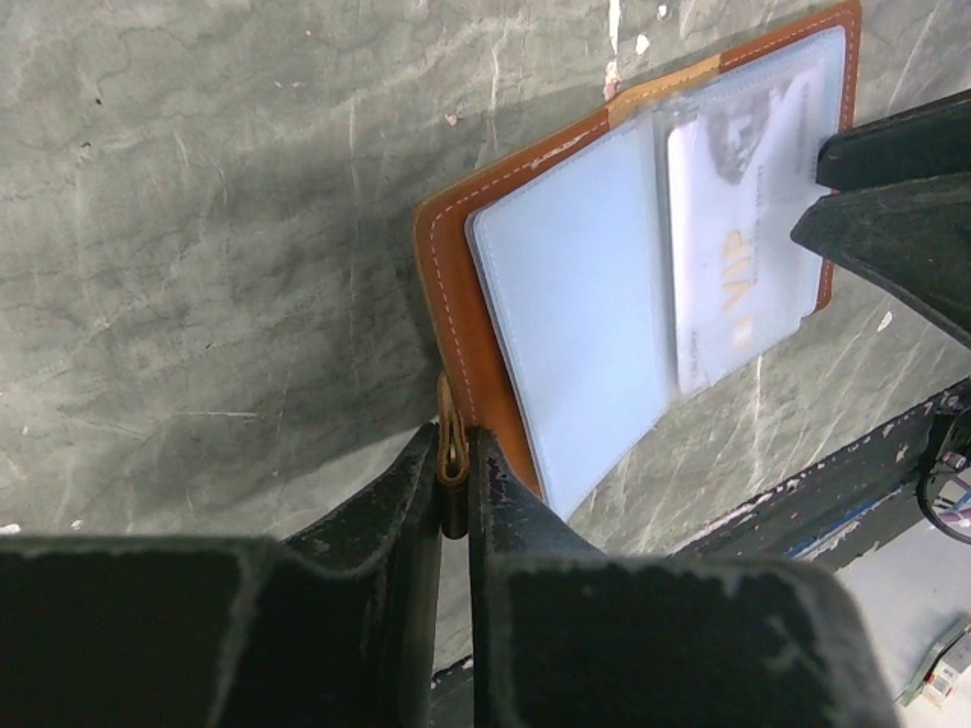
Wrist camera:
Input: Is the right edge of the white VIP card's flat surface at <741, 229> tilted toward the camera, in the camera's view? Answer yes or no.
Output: no
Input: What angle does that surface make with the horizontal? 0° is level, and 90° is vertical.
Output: 1°
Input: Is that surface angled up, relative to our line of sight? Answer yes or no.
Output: no
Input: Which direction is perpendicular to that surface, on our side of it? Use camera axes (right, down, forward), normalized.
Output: x=0.50, y=0.40, z=-0.77
